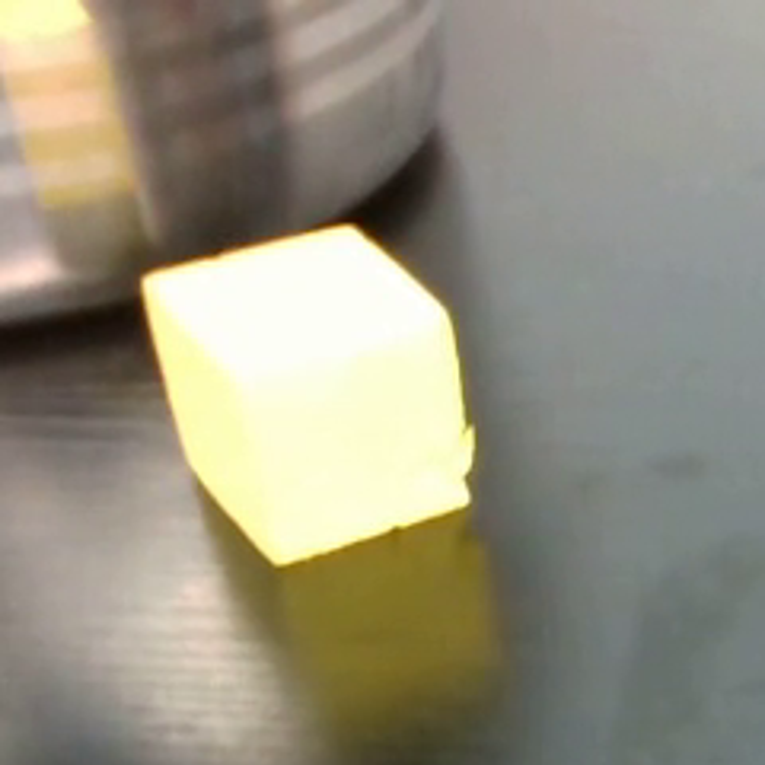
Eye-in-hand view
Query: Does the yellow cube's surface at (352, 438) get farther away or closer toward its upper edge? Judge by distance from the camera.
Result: Closer.
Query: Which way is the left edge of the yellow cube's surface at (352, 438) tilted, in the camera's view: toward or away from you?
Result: Toward.
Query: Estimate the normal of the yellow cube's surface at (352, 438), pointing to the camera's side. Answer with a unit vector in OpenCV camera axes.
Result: [0.32, 0.45, -0.84]
